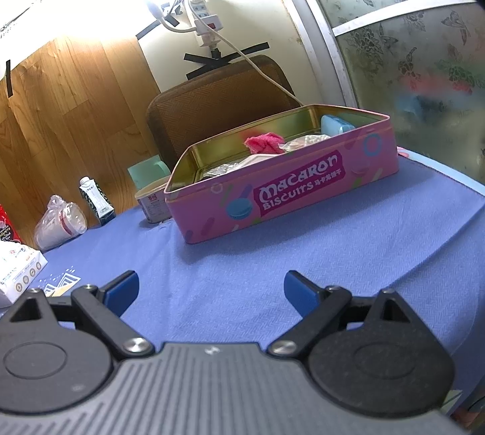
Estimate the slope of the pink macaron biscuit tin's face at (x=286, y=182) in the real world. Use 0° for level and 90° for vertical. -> 90 degrees.
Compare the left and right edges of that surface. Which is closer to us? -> Left.
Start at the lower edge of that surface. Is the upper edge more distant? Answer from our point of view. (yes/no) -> No.
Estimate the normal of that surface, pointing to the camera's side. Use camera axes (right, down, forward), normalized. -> [0.09, 0.47, -0.88]
